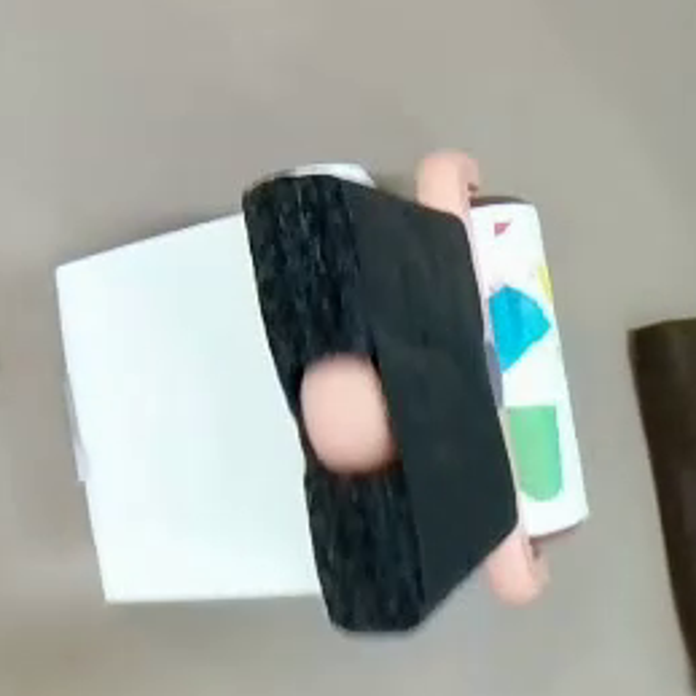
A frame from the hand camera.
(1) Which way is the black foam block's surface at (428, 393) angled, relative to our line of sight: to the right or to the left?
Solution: To the right.
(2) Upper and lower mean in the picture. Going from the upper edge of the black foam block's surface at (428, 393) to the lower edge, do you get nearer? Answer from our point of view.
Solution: Yep.
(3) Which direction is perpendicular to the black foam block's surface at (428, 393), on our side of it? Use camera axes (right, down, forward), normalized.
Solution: x=0.91, y=-0.20, z=-0.36
